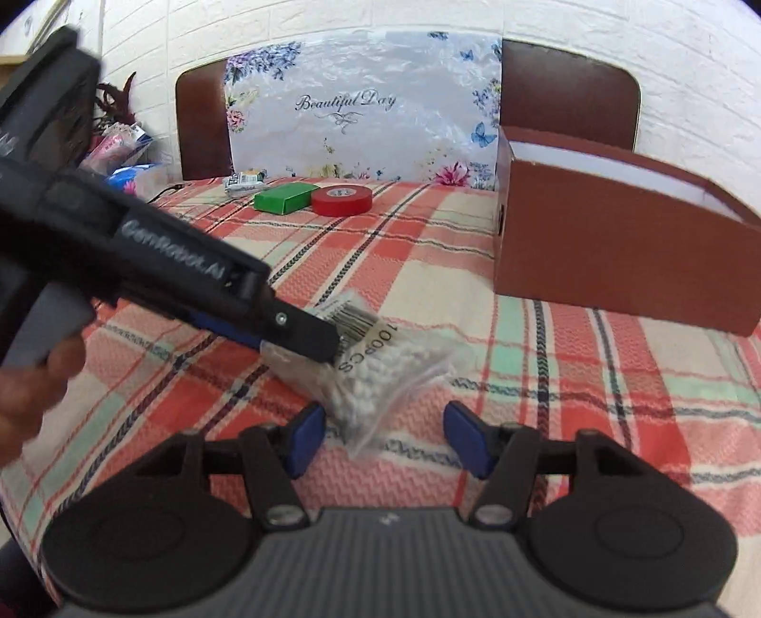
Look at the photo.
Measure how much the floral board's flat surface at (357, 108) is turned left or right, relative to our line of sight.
Left by 22°
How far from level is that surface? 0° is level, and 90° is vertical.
88°
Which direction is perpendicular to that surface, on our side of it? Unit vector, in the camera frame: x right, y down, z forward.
(-0.31, 0.50, -0.81)
